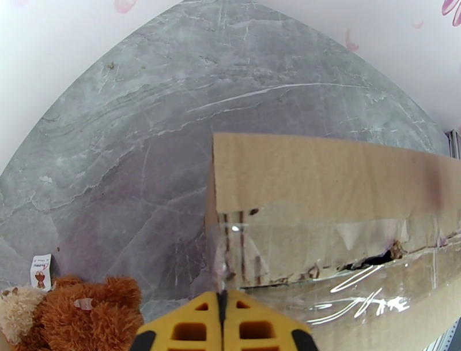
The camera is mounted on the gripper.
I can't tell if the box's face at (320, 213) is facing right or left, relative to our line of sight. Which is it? right
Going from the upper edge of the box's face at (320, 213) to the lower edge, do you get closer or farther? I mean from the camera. closer
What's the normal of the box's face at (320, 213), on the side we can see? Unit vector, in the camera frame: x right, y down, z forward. [0.13, -0.35, -0.93]
